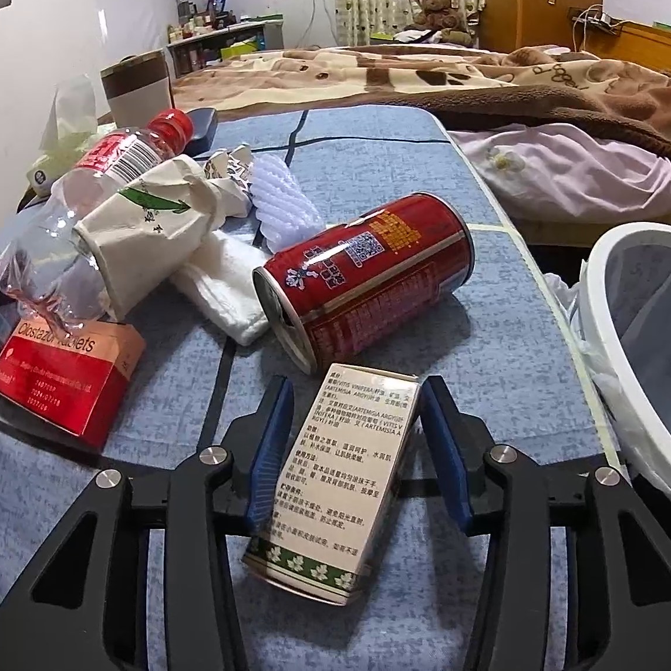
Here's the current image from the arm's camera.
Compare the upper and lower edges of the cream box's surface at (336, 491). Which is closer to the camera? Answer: lower
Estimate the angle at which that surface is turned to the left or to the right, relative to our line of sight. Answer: 7 deg left
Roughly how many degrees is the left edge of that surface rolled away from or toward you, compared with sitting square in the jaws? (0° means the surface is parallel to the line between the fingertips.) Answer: 5 deg away
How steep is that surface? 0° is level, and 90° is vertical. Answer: 1 deg
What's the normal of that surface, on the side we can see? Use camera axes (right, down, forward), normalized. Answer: (-0.11, -0.63, -0.77)
